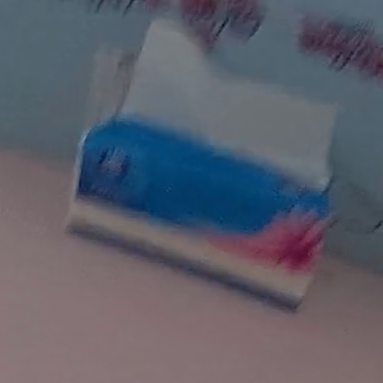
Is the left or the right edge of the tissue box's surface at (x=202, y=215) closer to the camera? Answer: Right.
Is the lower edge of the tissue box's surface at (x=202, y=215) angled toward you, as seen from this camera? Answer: Nope.
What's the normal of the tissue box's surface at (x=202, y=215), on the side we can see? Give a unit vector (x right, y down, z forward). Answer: [-0.21, 0.28, -0.94]
